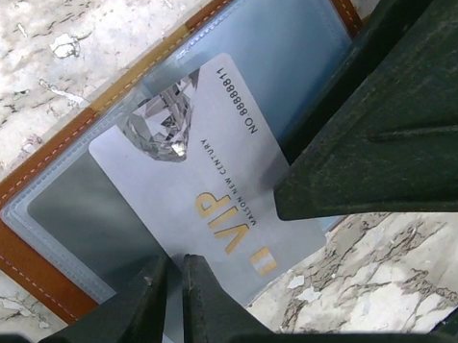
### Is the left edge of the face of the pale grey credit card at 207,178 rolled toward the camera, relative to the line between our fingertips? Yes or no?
yes

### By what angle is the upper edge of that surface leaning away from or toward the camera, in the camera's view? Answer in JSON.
{"direction": "toward", "degrees": 13}

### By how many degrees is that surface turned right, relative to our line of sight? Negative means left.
20

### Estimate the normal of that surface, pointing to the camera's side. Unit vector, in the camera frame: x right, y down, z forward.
[0.38, 0.20, -0.90]

